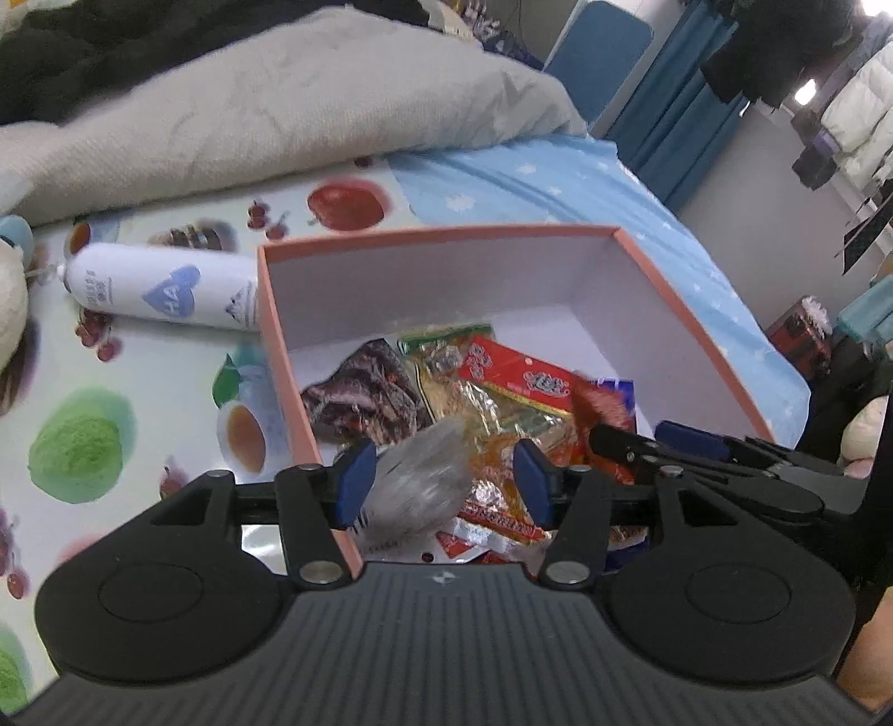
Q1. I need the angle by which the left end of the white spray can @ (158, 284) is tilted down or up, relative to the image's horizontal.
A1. Up by 7 degrees

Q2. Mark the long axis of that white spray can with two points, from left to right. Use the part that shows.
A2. (58, 271) and (262, 298)

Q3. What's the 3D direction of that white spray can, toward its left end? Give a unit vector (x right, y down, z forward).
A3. x=-0.94, y=-0.13, z=-0.30

